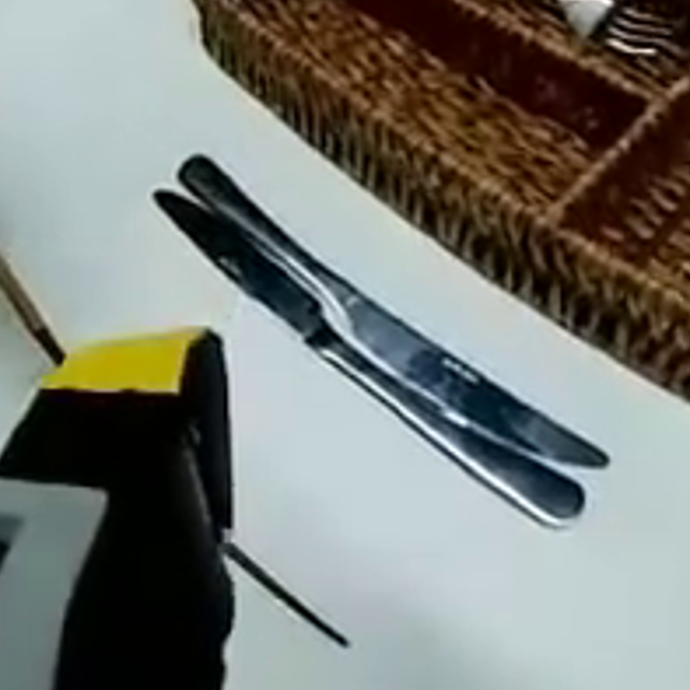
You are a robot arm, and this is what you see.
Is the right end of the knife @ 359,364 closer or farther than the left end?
closer
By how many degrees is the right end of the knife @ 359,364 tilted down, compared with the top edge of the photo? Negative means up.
40
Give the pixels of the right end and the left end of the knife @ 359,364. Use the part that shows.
575,519 and 167,181
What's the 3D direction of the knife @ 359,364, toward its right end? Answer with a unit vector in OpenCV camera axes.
x=0.68, y=0.58, z=-0.46
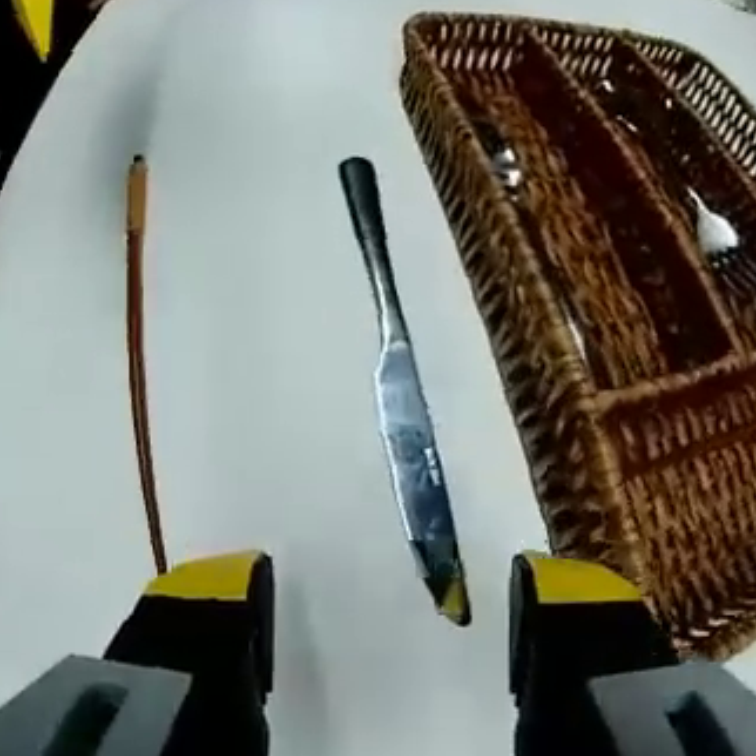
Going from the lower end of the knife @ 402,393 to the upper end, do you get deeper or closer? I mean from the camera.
deeper
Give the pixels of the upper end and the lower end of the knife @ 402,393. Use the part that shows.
356,157 and 448,628
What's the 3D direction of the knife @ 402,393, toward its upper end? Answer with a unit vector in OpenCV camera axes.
x=-0.16, y=-0.91, z=0.39
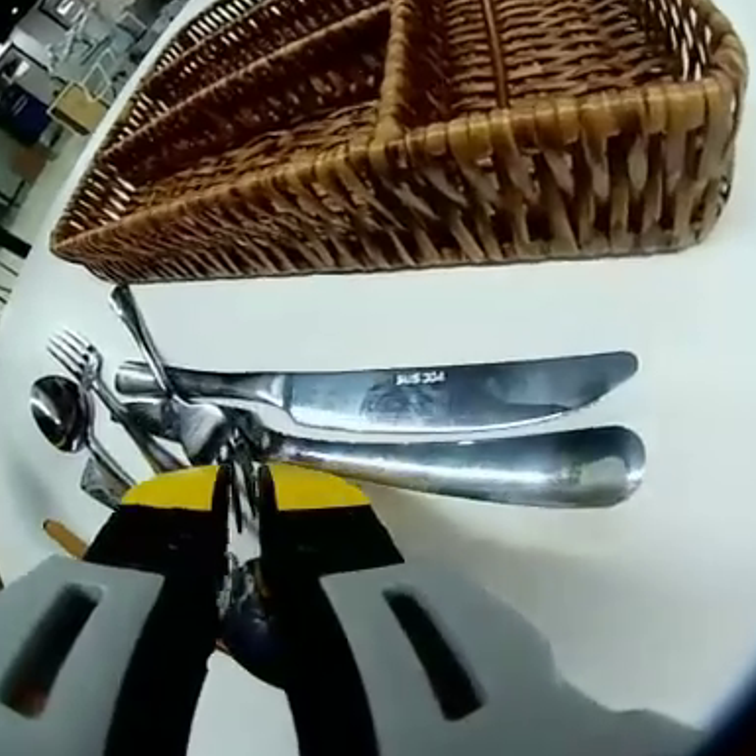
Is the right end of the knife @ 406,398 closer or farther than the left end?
closer
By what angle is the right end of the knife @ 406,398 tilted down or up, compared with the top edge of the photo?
1 deg up
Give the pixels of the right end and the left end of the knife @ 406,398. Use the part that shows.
637,380 and 168,387
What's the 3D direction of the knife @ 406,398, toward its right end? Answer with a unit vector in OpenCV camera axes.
x=0.90, y=-0.01, z=-0.45
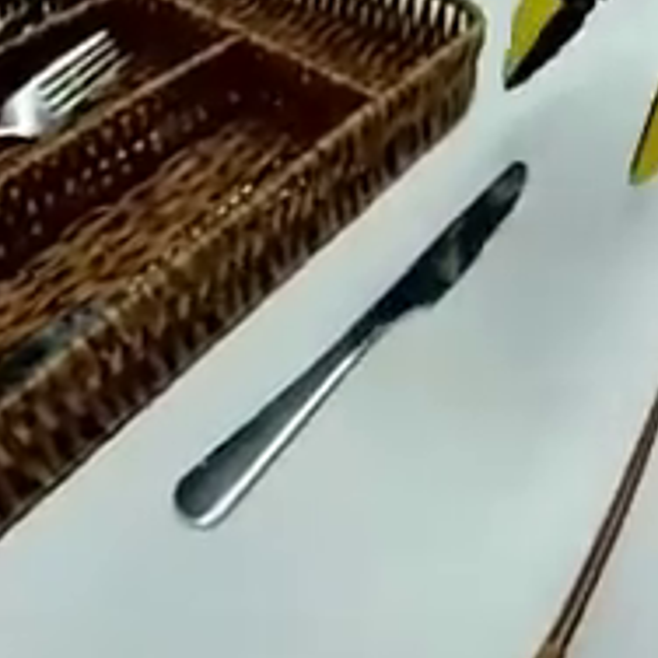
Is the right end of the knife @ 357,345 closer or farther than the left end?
farther
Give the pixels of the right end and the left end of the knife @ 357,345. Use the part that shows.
529,171 and 180,512
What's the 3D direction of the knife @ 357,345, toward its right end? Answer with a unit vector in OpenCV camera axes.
x=0.65, y=-0.60, z=0.47
